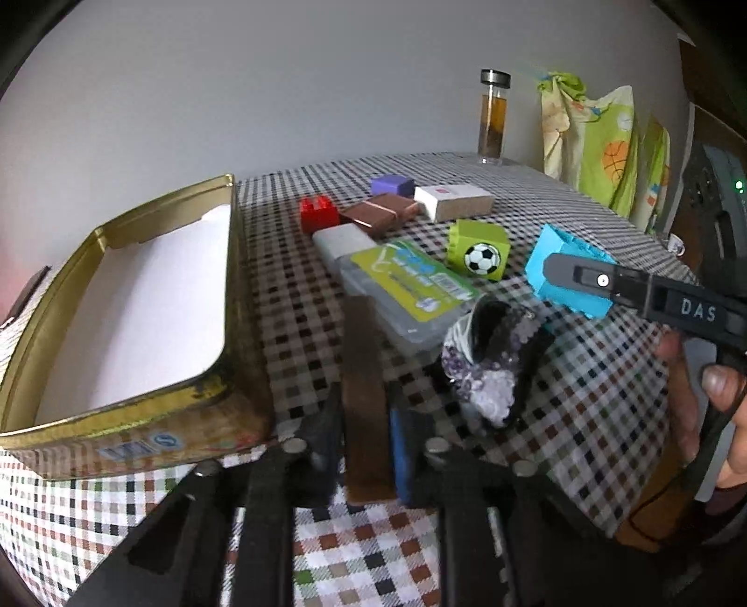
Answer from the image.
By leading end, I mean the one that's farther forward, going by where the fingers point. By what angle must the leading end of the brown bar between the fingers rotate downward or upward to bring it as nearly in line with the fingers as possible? turn it down by 29°
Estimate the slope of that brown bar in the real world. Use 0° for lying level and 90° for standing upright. 0°
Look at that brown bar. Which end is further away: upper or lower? upper
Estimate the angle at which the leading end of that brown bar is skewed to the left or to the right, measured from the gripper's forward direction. left by 3°
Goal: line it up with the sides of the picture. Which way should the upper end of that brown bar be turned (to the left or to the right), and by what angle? turn it right by 3°
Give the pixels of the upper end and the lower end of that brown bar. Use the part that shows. (359, 296) and (371, 504)
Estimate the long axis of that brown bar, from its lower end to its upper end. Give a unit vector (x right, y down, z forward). (-0.07, -0.66, 0.75)
